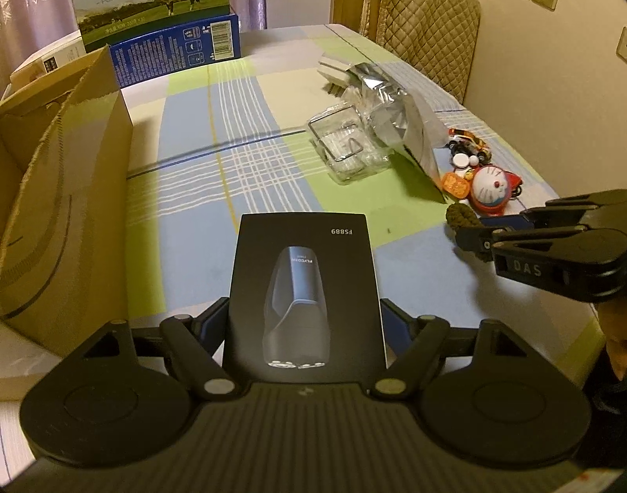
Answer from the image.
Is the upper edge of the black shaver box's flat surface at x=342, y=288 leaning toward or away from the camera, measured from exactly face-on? Away.
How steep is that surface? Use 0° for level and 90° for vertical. 2°.
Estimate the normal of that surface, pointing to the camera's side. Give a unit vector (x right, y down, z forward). [0.05, -0.56, -0.83]
